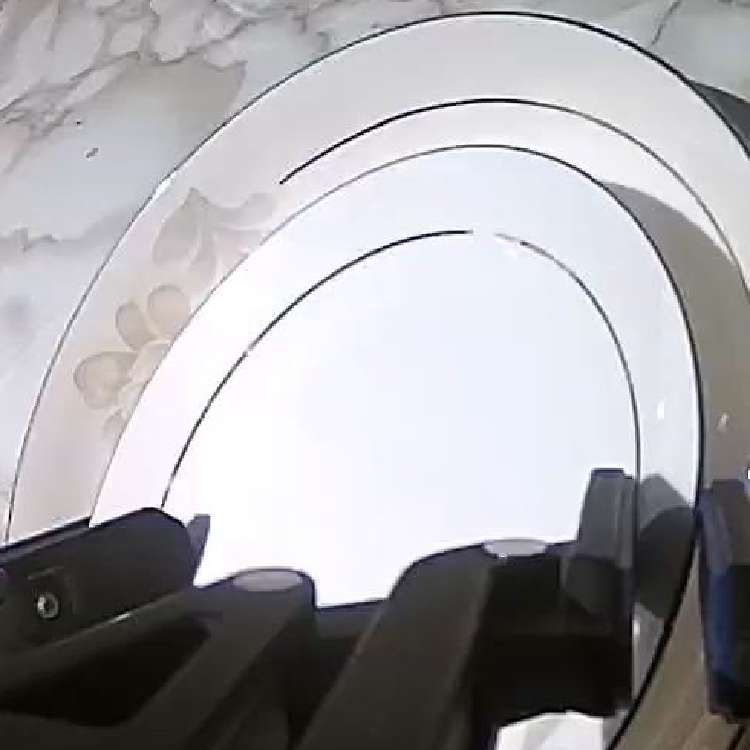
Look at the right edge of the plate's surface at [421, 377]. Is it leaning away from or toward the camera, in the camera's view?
toward

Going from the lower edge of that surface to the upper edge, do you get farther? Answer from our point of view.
yes

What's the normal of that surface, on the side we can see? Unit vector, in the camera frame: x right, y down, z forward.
(-0.67, -0.30, -0.68)

